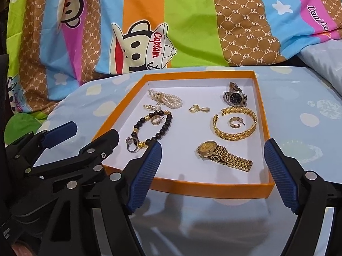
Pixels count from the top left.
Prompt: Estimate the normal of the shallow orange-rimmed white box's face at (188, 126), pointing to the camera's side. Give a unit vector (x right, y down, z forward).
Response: (-0.24, -0.70, -0.67)

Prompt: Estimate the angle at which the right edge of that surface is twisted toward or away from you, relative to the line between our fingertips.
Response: 5° toward me

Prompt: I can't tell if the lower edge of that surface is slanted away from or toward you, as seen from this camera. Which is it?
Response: toward me

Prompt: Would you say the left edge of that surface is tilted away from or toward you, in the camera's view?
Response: away from me

